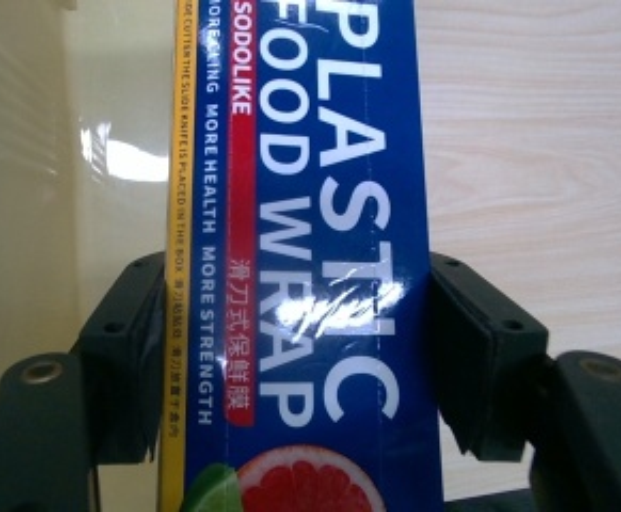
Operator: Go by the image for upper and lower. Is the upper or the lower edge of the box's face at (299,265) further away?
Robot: upper
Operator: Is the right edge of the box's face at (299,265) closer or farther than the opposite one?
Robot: farther
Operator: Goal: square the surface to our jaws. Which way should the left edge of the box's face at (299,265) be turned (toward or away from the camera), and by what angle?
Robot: turn it away from the camera by 6 degrees
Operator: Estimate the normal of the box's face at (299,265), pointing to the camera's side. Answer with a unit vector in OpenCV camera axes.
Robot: (0.23, -0.19, -0.95)
